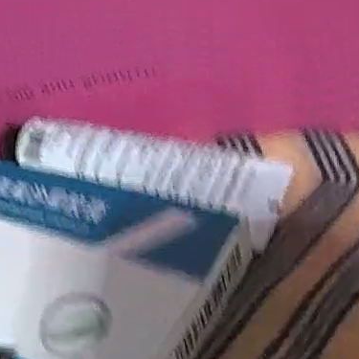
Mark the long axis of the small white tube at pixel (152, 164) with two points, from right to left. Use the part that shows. (288, 196) and (13, 141)
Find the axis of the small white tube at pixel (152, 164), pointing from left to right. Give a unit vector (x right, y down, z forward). x=0.95, y=0.18, z=-0.24
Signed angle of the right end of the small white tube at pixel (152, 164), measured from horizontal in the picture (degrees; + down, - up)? 11
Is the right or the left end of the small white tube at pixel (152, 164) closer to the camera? the right end
